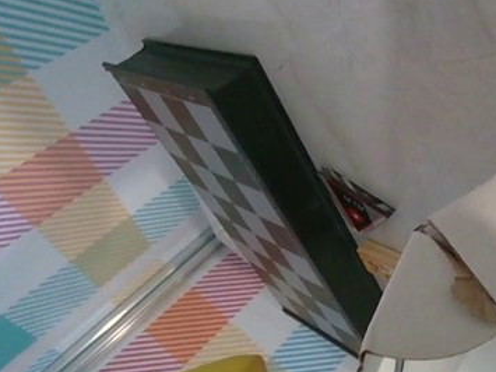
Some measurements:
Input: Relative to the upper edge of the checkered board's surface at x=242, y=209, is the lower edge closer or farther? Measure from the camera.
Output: farther
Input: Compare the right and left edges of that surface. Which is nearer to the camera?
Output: right
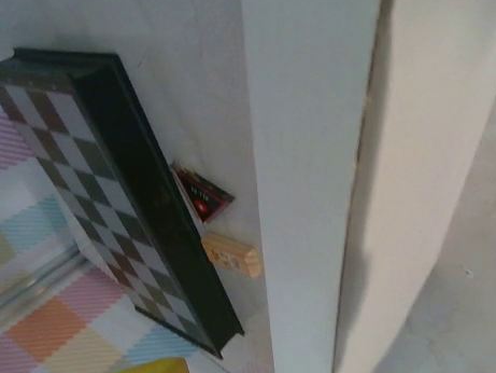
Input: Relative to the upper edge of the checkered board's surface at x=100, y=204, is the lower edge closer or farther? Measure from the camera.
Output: farther
